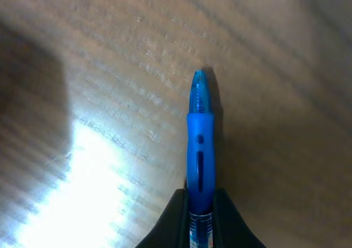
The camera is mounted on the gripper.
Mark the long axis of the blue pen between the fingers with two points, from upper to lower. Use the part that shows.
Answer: (199, 70) and (201, 247)
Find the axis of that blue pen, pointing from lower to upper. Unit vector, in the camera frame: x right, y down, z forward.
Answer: (-0.01, -1.00, 0.03)
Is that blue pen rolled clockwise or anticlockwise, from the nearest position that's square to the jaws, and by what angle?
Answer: 1 degree anticlockwise
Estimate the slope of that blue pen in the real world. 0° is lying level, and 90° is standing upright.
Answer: 9 degrees
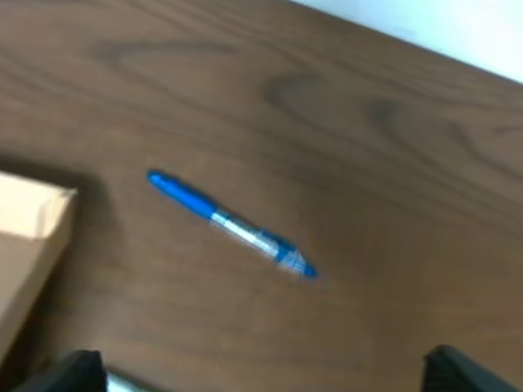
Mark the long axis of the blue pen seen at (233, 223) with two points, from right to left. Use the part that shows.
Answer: (317, 272) and (147, 174)
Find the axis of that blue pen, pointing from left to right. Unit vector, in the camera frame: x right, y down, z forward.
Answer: (0.85, 0.51, 0.12)
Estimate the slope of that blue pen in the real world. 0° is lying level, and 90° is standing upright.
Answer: 4 degrees
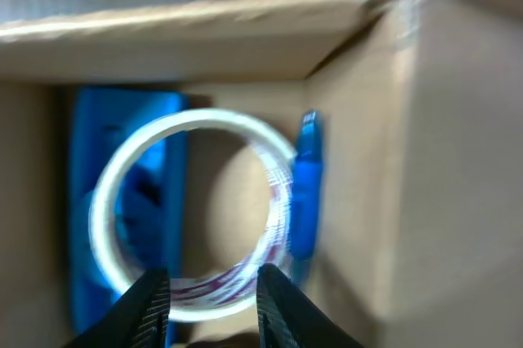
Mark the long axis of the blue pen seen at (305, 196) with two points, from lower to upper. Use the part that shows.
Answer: (298, 284) and (312, 110)
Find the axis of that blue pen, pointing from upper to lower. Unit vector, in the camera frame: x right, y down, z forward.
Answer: (-0.01, 0.91, 0.41)
